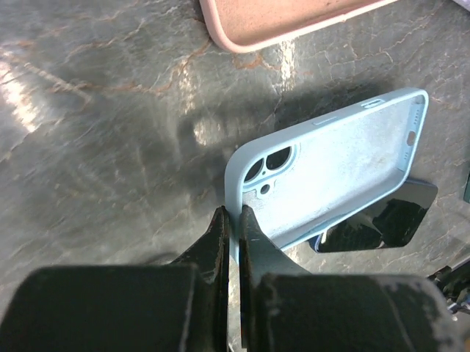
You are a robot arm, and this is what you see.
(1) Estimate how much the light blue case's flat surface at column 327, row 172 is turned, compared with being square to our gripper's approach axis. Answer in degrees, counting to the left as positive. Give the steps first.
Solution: Normal (right, down, forward): [0.50, 0.42, -0.76]
Fingers: [0.01, -0.77, 0.64]
Result: -32
